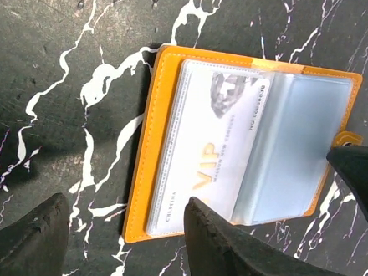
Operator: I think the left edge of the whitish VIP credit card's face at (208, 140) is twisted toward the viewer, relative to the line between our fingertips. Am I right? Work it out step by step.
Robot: Normal (right, down, forward): [0.57, 0.34, -0.75]
Line between the fingertips: [0.99, 0.01, 0.15]
Result: yes
